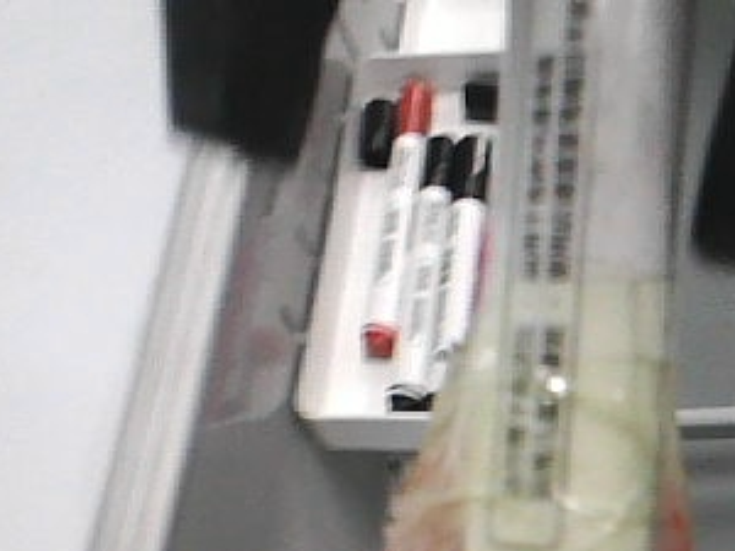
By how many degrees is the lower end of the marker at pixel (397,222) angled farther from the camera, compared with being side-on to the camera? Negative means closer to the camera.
-40
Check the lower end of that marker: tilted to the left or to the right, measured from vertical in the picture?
Left.
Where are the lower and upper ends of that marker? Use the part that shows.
(374,358) and (420,78)
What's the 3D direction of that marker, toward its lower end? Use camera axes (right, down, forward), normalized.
(-0.15, 0.78, -0.61)
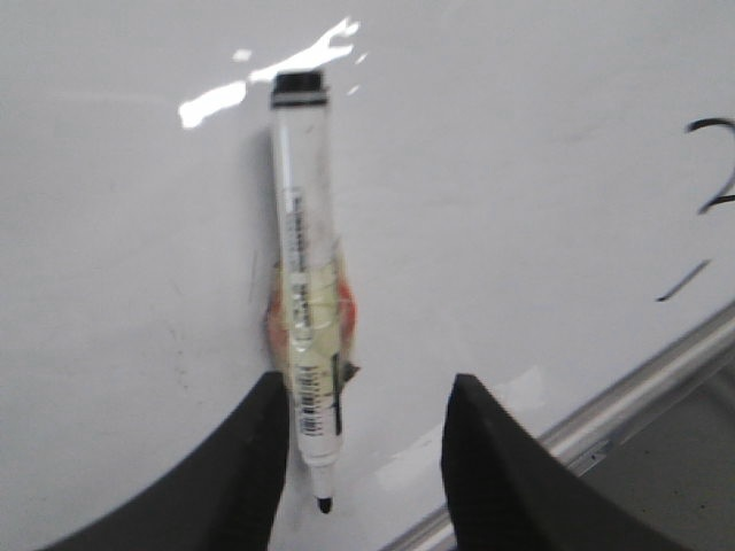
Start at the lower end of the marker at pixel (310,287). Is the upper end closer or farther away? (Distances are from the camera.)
Closer.
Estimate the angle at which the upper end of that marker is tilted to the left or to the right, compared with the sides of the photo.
Left by 3°.
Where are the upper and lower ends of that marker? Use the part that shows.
(296,72) and (323,513)
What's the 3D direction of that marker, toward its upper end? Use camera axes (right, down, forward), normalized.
(-0.02, -0.93, -0.36)
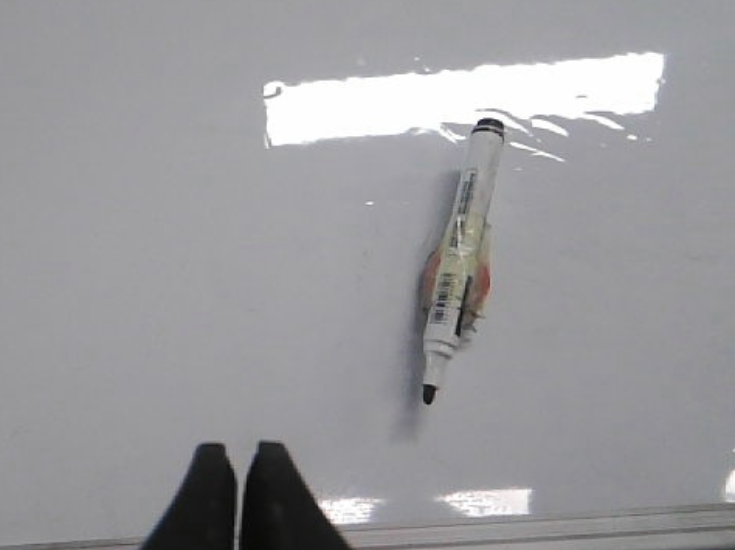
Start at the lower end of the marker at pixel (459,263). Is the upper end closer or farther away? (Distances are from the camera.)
Farther away.
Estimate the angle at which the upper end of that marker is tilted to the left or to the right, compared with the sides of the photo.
Right by 12°.
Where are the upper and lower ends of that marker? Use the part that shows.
(491,118) and (429,404)
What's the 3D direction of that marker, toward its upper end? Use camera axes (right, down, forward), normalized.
(0.23, -0.91, 0.35)
